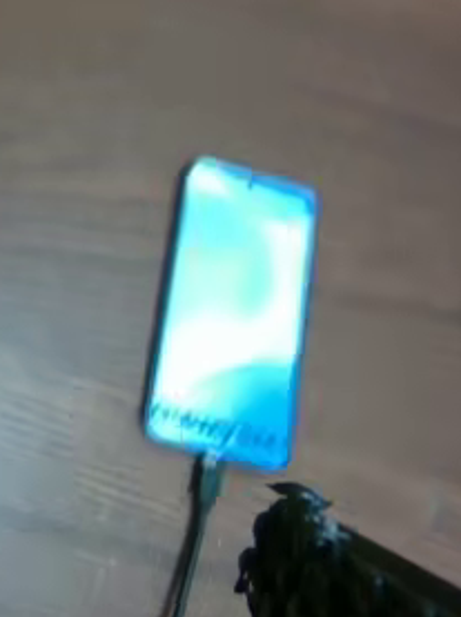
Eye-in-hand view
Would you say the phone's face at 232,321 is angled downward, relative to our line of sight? No.
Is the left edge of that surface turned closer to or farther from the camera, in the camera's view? Closer to the camera.
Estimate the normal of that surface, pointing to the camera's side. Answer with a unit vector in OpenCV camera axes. x=0.51, y=-0.24, z=-0.83
